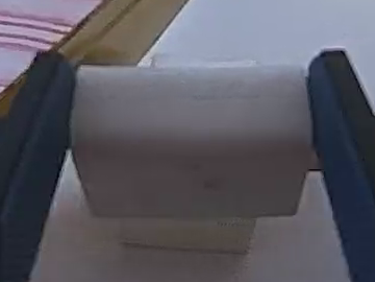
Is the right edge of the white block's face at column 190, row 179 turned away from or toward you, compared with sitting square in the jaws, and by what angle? 1 degree toward me
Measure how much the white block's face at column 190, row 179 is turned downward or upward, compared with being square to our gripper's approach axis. 23 degrees downward
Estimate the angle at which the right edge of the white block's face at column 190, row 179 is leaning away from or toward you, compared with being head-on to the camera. 1 degree toward me
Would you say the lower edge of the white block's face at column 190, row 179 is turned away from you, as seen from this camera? Yes
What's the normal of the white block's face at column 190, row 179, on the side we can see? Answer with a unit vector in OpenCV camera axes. [-0.01, 0.86, -0.52]
